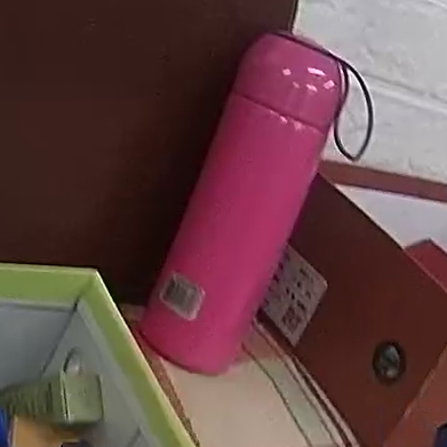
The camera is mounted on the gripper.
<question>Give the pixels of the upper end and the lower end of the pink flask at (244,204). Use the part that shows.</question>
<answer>(304,40) and (174,364)</answer>
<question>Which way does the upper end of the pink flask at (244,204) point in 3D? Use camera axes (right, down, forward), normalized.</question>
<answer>(0.38, -0.91, -0.17)</answer>
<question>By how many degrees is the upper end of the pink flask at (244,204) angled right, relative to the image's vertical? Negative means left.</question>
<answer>22</answer>
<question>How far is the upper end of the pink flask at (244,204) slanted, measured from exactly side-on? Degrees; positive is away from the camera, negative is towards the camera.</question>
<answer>-9</answer>
